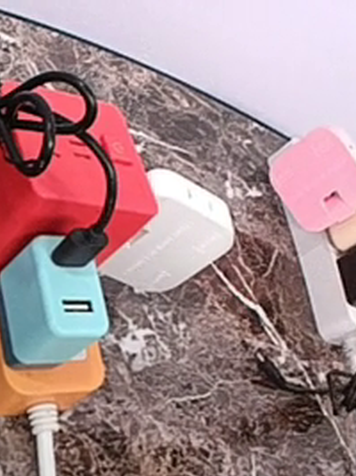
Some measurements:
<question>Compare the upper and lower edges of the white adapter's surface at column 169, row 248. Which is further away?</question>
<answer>the lower edge</answer>
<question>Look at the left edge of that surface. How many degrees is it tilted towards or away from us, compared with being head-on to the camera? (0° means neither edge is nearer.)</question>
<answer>7 deg towards us</answer>
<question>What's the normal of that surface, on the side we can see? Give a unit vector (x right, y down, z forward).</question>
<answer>x=0.08, y=0.78, z=-0.62</answer>
